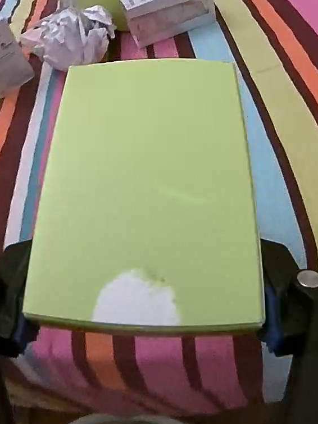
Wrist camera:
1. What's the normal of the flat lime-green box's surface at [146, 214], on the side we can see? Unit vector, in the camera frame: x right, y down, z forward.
(0.00, -0.34, -0.94)
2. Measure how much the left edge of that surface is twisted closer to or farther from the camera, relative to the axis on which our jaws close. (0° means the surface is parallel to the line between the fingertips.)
farther by 2 deg
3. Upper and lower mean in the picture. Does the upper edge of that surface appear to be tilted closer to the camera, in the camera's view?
nope
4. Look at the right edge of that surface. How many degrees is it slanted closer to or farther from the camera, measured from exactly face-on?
closer by 2 deg
